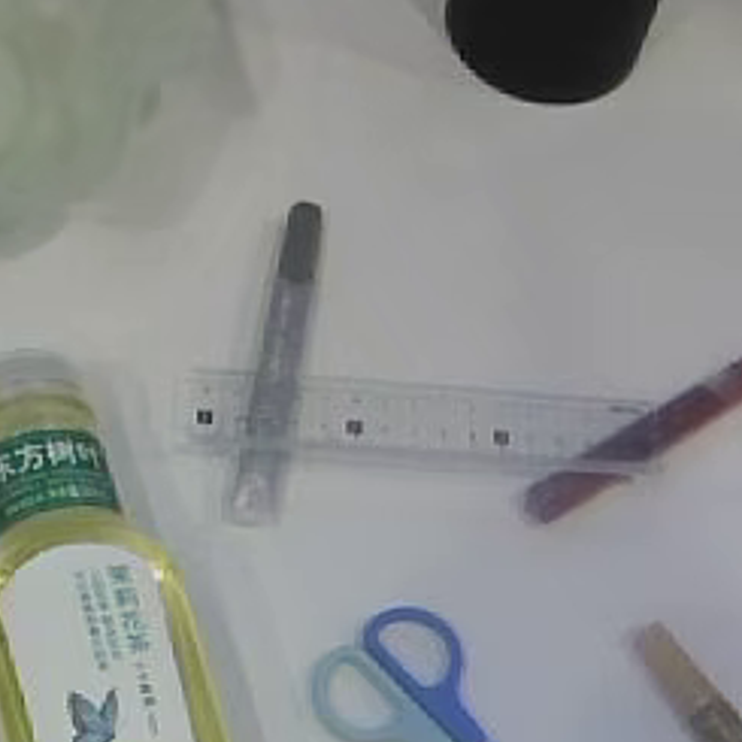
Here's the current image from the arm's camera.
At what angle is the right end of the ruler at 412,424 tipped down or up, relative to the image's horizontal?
4° down
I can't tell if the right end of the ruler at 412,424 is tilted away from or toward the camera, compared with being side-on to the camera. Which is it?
Away
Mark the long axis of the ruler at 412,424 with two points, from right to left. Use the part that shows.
649,441 and 177,406
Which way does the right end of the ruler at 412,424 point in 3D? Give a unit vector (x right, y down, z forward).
[0.99, 0.08, 0.12]
